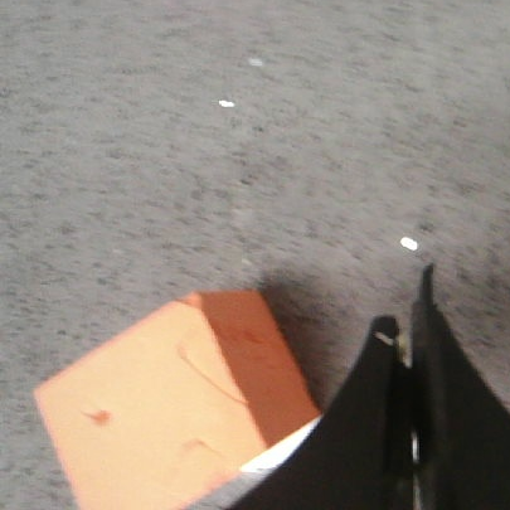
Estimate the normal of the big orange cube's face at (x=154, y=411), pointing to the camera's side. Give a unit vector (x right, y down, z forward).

(-0.37, -0.08, -0.93)

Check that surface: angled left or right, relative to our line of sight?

Left

